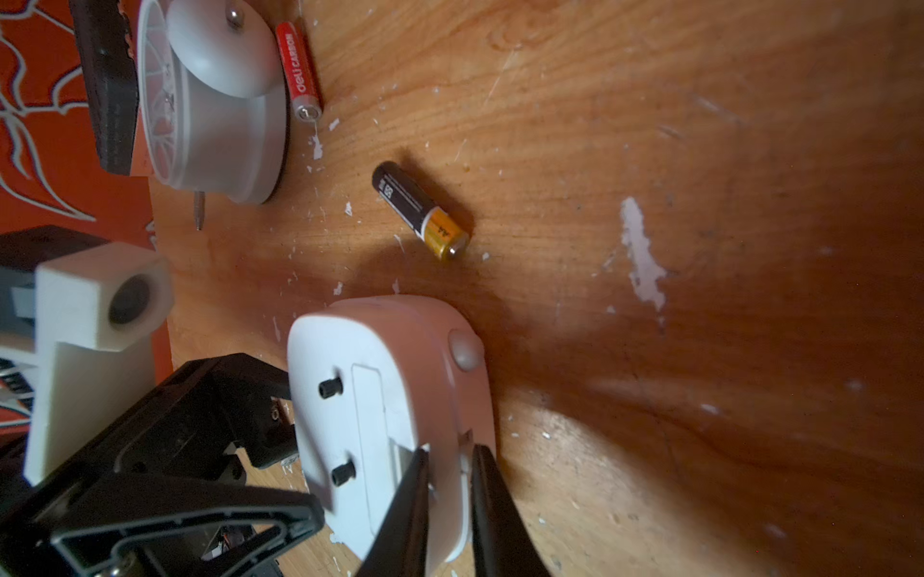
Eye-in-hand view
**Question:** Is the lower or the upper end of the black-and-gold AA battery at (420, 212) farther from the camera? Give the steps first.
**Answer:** Ends: lower (460, 253); upper (376, 167)
Axis, upper to lower (right, down, forward): [0.64, 0.66, -0.39]
Result: upper

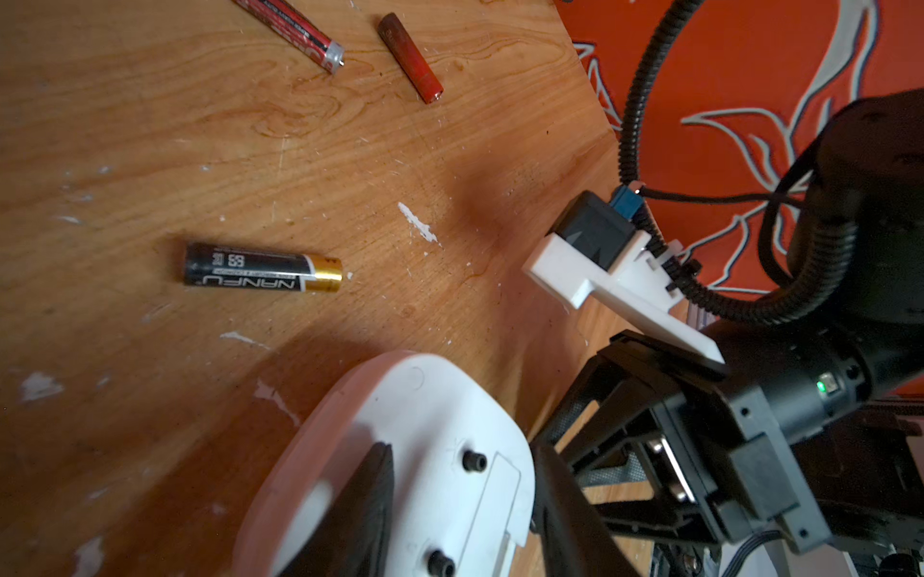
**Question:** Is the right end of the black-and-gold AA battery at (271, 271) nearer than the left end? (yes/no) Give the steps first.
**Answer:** Ends: right (342, 276); left (184, 264)
Axis, left to right (right, down, forward): [0.77, 0.05, 0.63]
Result: no

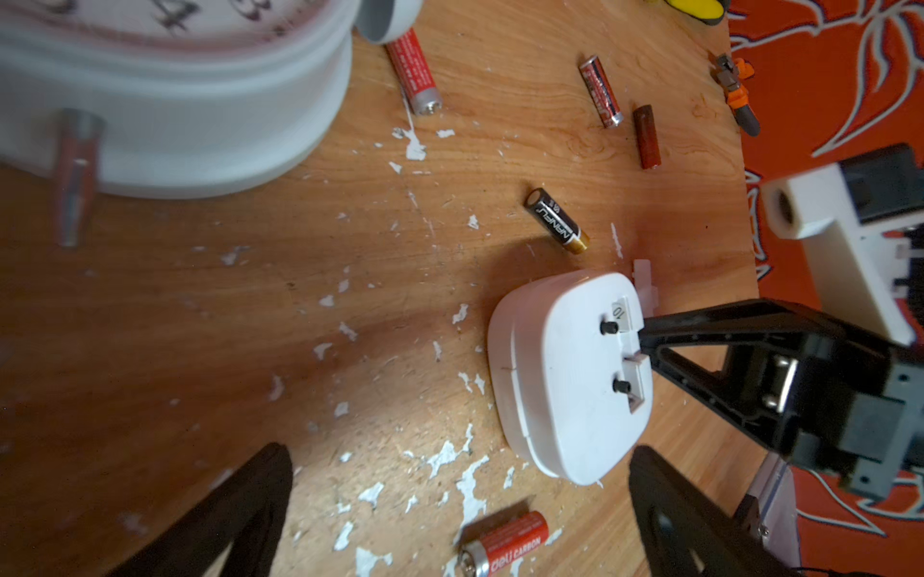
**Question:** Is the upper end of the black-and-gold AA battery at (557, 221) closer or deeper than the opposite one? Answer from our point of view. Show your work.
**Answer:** Ends: upper (530, 192); lower (584, 251)
Axis, lower to upper (right, down, forward): [-0.72, -0.50, -0.48]
Result: closer

